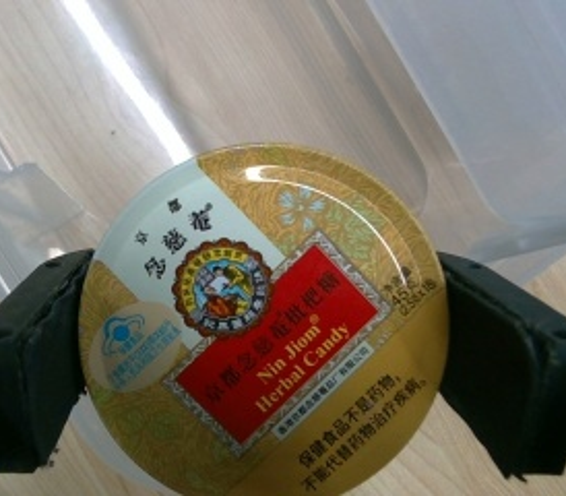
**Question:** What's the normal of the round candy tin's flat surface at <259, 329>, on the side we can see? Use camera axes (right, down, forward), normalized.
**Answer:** x=0.14, y=0.06, z=-0.99

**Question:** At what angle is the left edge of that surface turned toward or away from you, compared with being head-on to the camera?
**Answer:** 5° toward

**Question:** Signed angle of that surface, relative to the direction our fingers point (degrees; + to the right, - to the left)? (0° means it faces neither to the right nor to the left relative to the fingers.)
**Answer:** -1

